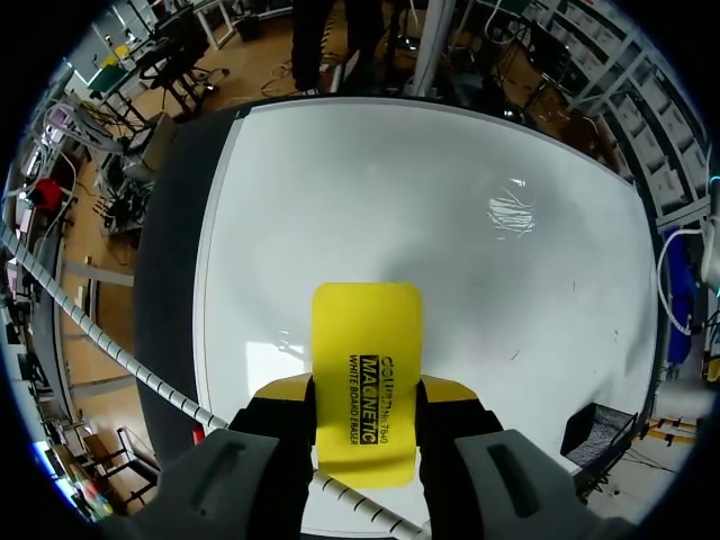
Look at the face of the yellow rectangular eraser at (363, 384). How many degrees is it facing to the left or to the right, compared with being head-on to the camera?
2 degrees right
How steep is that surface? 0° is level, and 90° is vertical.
3 degrees
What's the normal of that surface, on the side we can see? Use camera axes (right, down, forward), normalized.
x=0.02, y=-0.20, z=-0.98
